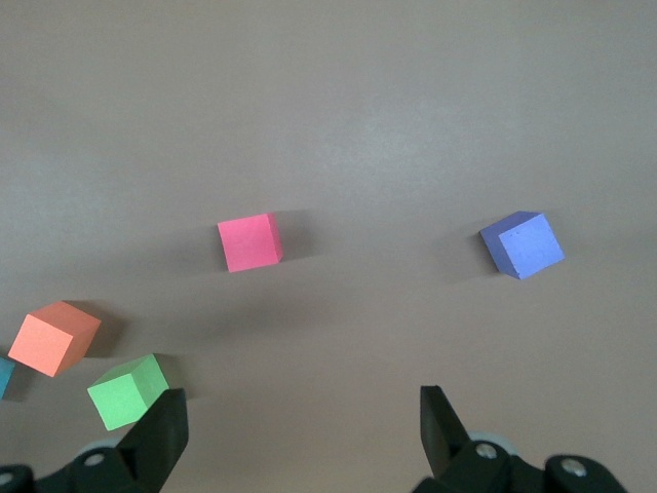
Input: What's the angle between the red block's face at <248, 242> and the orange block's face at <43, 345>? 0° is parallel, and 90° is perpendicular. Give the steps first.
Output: Normal (right, down, forward): x=-0.02, y=0.09, z=-1.00
Other normal: x=0.01, y=0.11, z=-0.99
Result: 2 degrees
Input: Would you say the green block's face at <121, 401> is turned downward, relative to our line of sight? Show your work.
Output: Normal (right, down, forward): x=0.00, y=0.09, z=-1.00
Result: yes
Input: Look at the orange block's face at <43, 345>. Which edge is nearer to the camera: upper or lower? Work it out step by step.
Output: Normal (right, down, forward): x=0.01, y=0.11, z=-0.99
Result: upper
